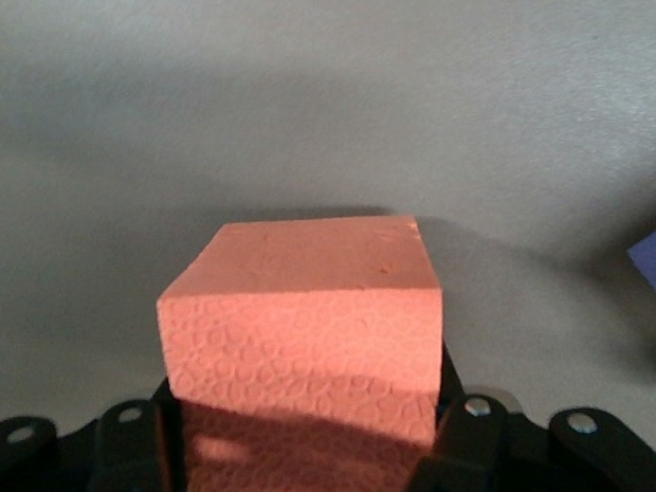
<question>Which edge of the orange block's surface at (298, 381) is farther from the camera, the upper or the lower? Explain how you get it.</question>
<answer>Normal (right, down, forward): [-0.08, 0.35, -0.93]
Result: the lower edge</answer>
